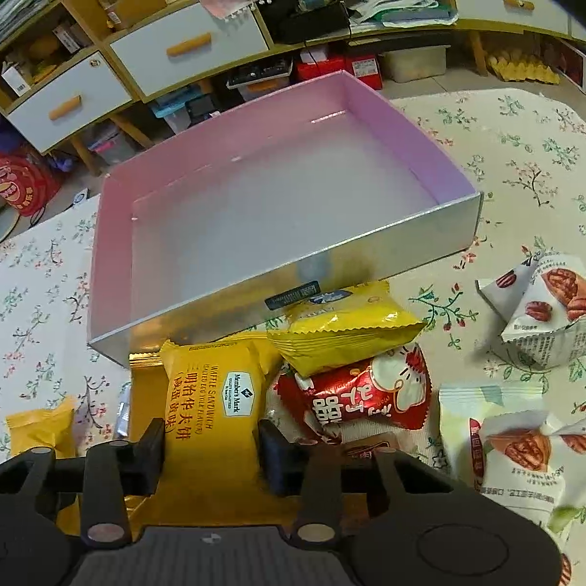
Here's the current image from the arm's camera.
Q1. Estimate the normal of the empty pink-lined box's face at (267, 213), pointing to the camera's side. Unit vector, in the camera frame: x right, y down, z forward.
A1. x=-0.24, y=-0.50, z=-0.83

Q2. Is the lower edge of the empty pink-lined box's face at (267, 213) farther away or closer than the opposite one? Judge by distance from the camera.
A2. closer

